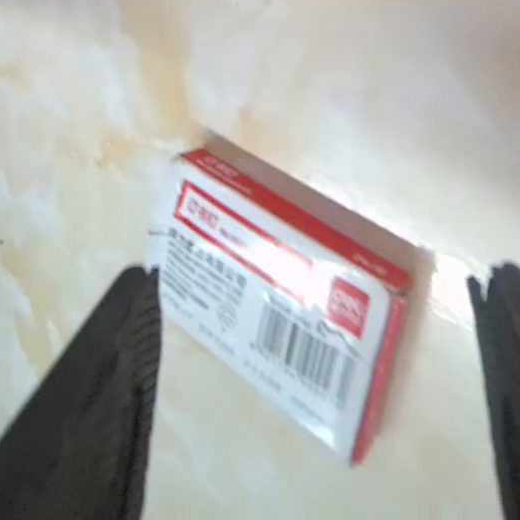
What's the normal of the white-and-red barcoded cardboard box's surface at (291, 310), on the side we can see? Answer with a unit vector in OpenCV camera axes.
x=-0.58, y=0.31, z=-0.75
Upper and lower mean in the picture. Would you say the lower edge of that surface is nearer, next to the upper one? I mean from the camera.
No
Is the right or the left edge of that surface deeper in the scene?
Left
